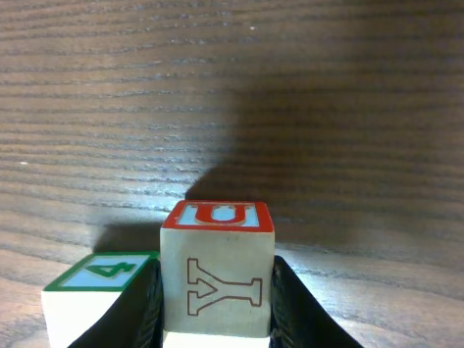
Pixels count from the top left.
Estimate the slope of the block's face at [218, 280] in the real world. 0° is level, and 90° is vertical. 8 degrees.
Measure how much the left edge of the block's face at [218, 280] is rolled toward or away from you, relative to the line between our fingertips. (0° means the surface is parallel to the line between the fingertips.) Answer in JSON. {"direction": "away", "degrees": 4}
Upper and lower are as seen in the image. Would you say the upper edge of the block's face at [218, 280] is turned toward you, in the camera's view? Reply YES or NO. YES
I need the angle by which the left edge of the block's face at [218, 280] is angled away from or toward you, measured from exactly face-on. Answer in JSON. {"direction": "away", "degrees": 3}
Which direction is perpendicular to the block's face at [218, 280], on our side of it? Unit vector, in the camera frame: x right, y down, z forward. x=-0.01, y=0.09, z=-1.00
